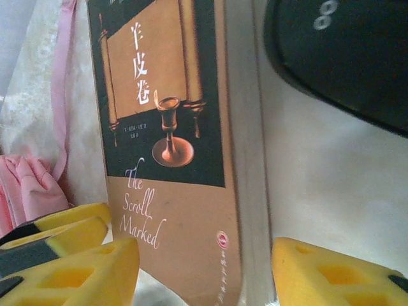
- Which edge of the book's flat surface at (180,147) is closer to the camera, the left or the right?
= right
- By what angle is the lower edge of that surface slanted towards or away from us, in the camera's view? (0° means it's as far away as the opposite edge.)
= away by 6°
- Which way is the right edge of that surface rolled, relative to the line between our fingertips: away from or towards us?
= towards
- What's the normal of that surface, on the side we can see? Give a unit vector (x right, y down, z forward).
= [-0.72, 0.08, -0.69]
